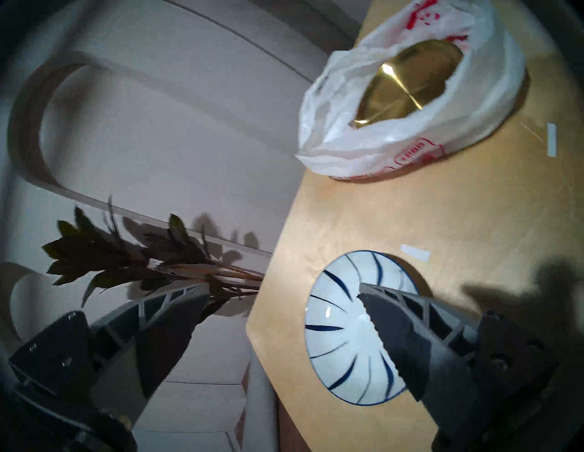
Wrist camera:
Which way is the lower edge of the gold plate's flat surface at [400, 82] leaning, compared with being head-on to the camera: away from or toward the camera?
Toward the camera.
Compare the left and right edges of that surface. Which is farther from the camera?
The left edge.
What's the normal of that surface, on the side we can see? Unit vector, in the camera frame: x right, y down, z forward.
[-0.80, -0.14, -0.59]
